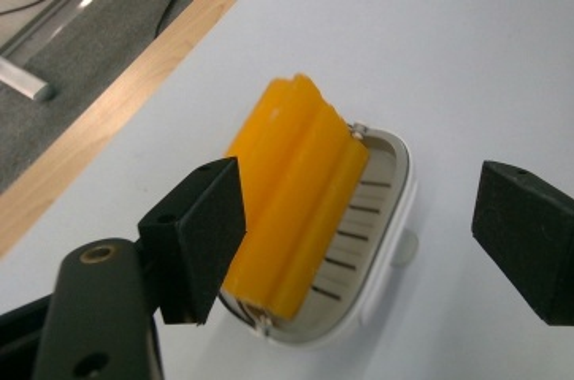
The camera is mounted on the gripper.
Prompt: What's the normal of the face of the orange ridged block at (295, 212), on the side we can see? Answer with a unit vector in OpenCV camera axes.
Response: [0.45, -0.07, -0.89]

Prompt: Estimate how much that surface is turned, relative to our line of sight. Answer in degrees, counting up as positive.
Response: 1

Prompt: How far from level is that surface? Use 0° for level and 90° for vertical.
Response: 42 degrees

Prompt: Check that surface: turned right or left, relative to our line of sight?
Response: Right

